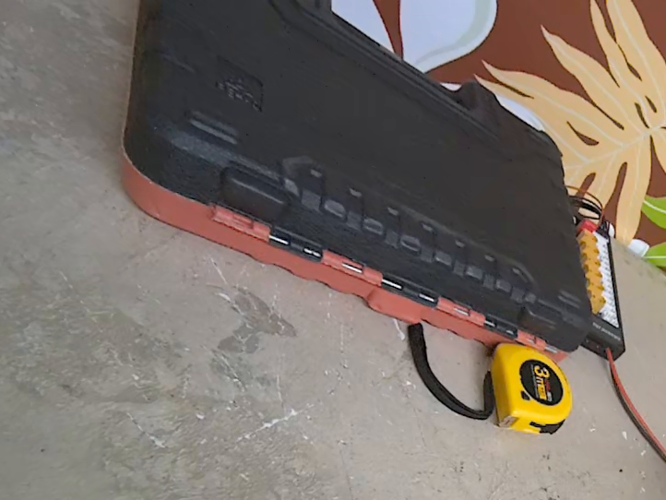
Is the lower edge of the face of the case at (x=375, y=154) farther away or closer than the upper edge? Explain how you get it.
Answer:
Normal (right, down, forward): [0.37, -0.65, -0.66]
Result: closer
